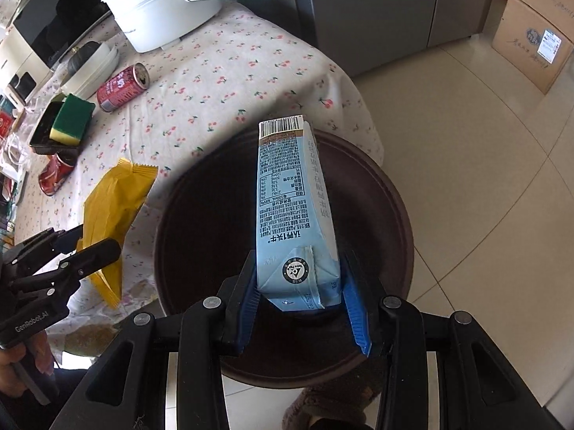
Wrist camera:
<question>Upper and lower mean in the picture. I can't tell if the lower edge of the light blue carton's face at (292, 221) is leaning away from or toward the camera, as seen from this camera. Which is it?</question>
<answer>toward the camera</answer>
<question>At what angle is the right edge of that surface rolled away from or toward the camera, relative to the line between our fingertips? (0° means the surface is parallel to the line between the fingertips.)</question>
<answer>toward the camera by 17 deg</answer>
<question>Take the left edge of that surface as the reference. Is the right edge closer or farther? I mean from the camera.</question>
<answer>closer</answer>
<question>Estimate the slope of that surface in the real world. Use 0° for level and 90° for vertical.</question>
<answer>19 deg</answer>
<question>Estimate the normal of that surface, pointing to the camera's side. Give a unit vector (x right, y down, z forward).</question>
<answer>[-0.34, -0.52, -0.79]</answer>
